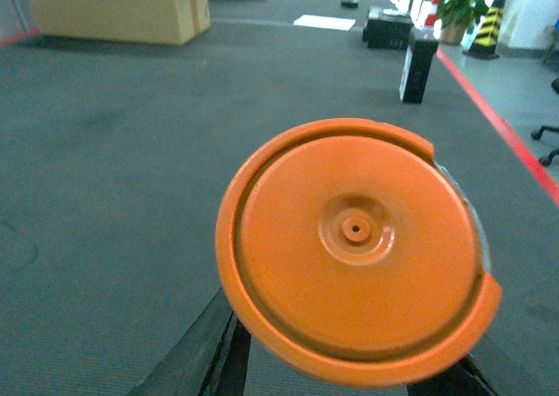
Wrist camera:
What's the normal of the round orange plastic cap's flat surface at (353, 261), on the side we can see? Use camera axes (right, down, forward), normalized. x=-0.03, y=-0.11, z=-0.99
